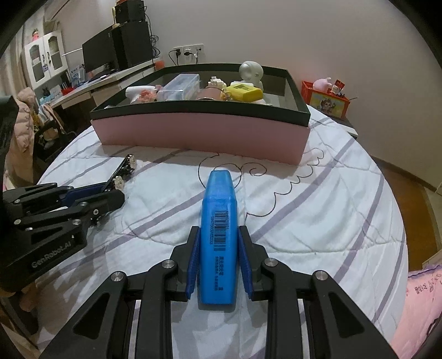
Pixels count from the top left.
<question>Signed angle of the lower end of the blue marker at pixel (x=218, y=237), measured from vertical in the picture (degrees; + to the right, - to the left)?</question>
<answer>-1</answer>
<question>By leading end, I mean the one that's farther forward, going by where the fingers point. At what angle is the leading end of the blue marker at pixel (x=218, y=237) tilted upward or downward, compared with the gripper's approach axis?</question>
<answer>Up by 41 degrees</answer>
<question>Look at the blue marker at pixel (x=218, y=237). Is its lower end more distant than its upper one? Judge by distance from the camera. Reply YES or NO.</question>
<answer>NO</answer>
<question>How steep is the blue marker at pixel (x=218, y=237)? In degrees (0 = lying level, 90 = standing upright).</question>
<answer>5 degrees</answer>
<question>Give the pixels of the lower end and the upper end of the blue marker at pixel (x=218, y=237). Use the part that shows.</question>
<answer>(x=217, y=304) and (x=219, y=170)</answer>
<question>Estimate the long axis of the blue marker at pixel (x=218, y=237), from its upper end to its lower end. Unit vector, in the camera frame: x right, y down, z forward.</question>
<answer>(0.00, 0.79, -0.61)</answer>
